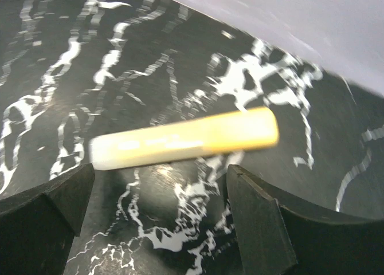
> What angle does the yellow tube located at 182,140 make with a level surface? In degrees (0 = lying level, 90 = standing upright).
3°
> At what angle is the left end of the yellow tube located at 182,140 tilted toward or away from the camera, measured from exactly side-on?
6° away from the camera
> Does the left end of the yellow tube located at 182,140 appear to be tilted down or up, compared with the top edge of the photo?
down
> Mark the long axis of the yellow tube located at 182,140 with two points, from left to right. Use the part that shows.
90,155 and 277,125
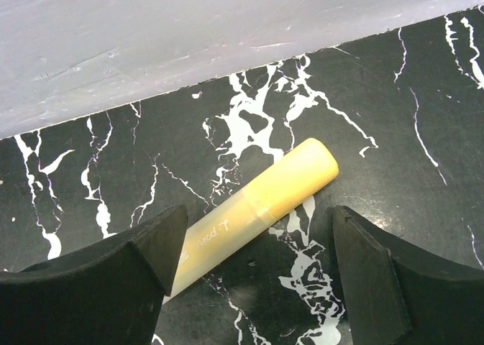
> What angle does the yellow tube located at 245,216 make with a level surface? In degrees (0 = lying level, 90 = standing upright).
4°
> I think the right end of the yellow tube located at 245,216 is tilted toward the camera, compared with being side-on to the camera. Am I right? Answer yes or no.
yes
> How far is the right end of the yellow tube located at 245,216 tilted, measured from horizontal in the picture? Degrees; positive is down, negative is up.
-40
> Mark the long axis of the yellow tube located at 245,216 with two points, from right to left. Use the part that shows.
326,149 and 155,290
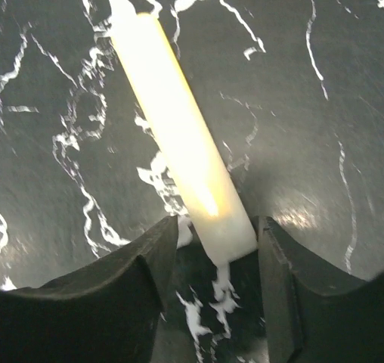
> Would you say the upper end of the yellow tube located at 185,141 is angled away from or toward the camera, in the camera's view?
away from the camera
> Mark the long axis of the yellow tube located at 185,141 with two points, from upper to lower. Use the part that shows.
124,7 and 238,258
